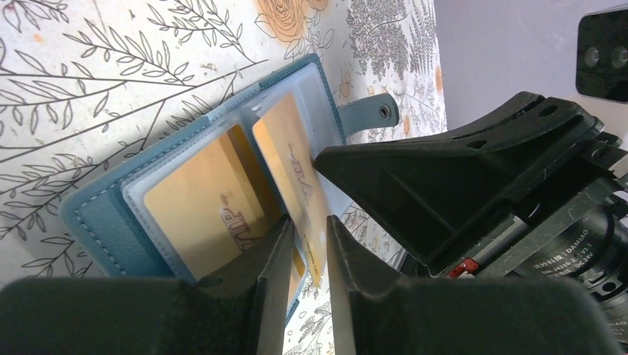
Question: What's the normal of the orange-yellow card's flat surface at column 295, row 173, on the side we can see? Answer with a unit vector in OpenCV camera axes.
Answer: x=0.93, y=-0.12, z=-0.36

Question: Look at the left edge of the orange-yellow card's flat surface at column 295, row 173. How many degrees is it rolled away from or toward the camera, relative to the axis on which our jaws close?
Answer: 68 degrees toward

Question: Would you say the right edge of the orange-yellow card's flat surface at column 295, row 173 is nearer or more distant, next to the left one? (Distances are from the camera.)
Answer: More distant

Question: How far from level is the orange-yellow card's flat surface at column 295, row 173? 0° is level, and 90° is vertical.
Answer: 15 degrees

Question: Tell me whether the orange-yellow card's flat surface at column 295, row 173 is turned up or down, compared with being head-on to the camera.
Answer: Up

